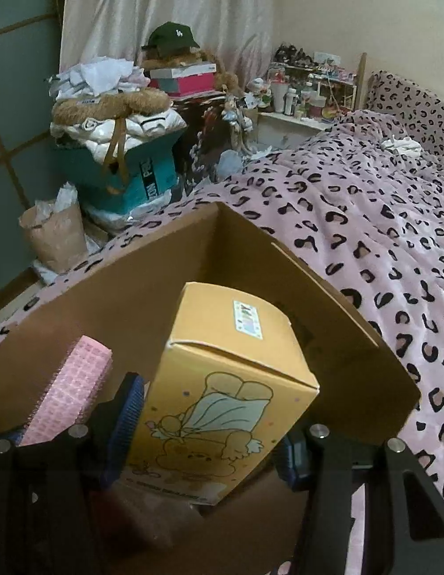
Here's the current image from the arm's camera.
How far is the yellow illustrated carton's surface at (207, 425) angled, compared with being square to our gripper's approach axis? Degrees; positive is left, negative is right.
6

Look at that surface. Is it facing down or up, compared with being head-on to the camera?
down

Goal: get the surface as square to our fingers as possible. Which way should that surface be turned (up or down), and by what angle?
turn it up by 8°

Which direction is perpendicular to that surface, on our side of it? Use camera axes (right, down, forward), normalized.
(-0.02, 0.32, -0.95)

